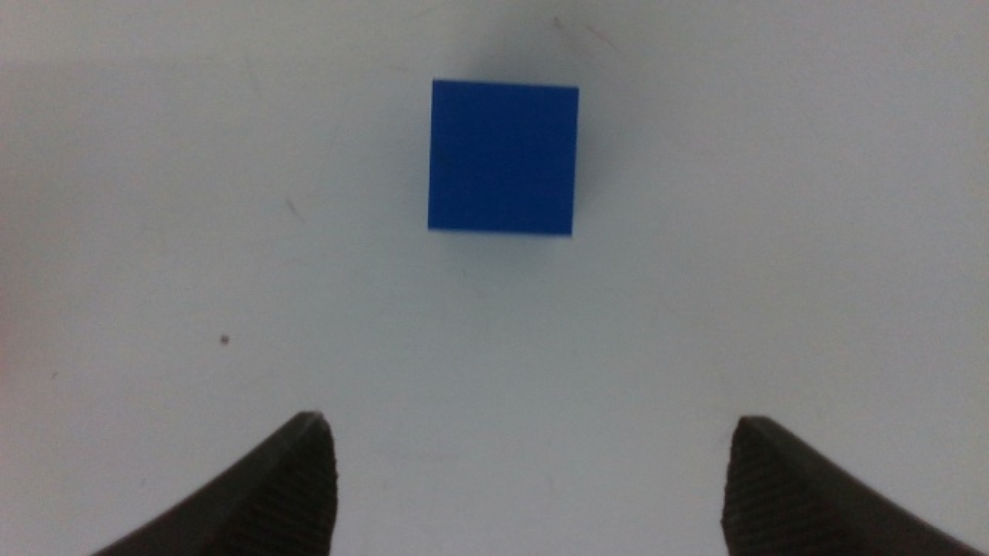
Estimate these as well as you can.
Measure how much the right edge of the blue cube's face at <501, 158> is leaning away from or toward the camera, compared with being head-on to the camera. Away by 2 degrees
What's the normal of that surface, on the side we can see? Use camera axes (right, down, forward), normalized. (0.02, 0.05, -1.00)
